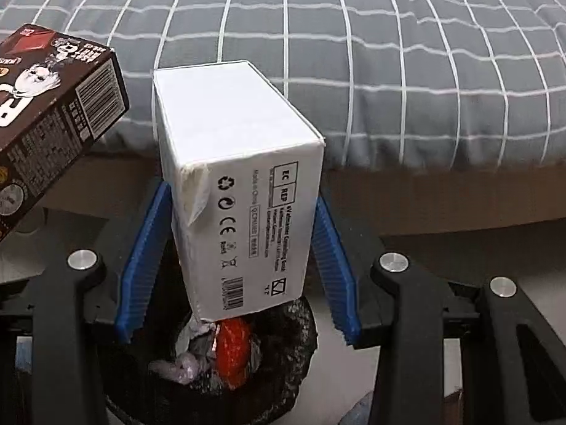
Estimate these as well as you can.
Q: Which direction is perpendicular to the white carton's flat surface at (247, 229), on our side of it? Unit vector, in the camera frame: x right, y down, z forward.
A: [0.33, 0.64, -0.70]
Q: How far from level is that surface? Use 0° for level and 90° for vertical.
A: 67 degrees
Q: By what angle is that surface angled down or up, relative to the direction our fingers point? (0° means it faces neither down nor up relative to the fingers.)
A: down by 9 degrees
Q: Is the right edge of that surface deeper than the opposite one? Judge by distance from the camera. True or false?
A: true
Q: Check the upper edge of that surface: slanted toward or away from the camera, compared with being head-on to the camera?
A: toward
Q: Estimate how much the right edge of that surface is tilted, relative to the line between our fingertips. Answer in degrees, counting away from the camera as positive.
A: 14
